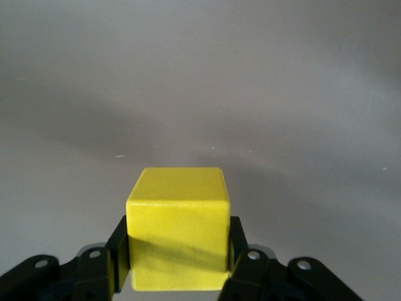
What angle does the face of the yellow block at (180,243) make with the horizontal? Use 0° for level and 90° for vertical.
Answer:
8 degrees
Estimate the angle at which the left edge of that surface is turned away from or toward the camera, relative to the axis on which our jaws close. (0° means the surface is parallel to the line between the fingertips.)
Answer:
0 degrees
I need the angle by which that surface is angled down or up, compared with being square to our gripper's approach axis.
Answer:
2 degrees down
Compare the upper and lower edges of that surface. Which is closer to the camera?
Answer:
the upper edge
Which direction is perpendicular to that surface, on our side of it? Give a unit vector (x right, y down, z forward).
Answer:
[0.01, 0.22, -0.98]
